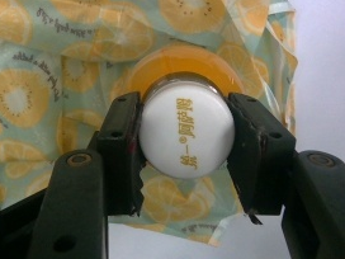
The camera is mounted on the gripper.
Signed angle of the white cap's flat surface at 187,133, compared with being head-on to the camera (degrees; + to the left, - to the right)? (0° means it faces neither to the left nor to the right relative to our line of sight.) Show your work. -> Normal (right, down, forward): (-0.01, 0.24, -0.97)
Result: -3
